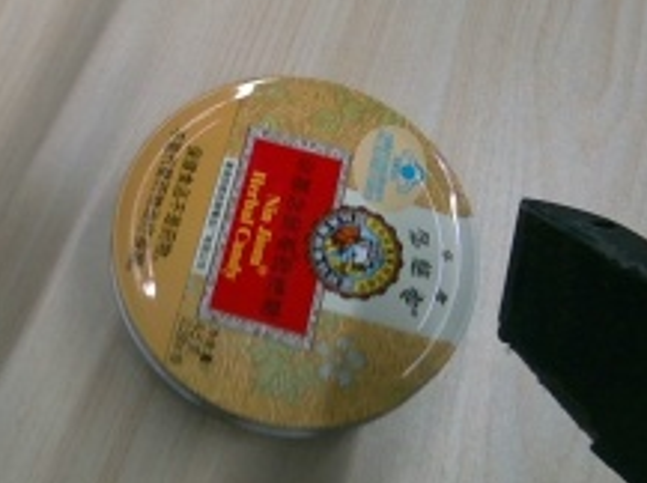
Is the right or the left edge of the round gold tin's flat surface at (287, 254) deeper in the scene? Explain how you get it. Normal (right, down, forward): (0.21, -0.30, -0.93)
Result: right
